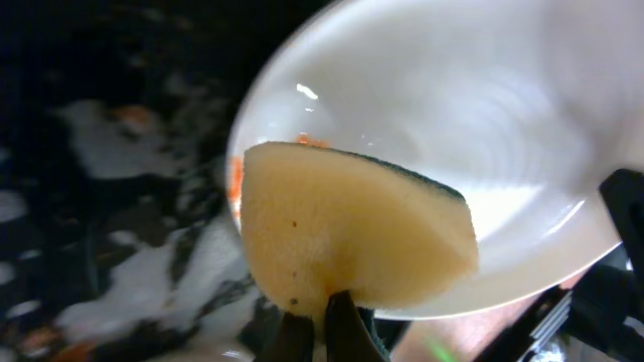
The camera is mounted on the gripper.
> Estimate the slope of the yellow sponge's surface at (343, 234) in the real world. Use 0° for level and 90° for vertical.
35 deg.
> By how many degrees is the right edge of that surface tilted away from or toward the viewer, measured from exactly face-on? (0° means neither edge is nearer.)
7 deg away.
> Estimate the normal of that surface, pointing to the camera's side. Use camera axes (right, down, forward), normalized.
x=0.06, y=-0.02, z=-1.00
